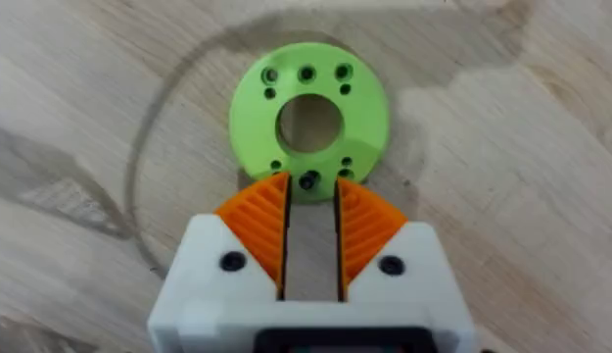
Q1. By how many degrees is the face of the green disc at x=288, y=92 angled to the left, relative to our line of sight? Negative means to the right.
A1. 2

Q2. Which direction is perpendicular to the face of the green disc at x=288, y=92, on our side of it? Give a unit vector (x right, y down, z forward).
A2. [0.01, 0.34, -0.94]

